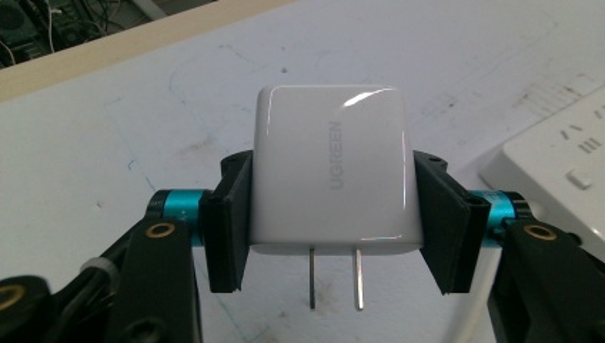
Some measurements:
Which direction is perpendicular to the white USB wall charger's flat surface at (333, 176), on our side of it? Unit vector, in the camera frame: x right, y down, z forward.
[-0.01, -0.32, -0.95]
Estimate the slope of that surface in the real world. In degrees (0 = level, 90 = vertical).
15 degrees
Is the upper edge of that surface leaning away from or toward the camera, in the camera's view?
away from the camera
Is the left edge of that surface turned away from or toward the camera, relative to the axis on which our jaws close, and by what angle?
away from the camera by 1 degree
